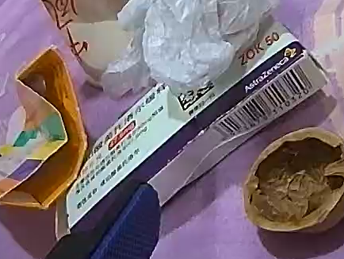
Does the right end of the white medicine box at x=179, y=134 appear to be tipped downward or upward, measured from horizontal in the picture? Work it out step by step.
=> Ends: right x=319, y=61; left x=41, y=207
Result: up
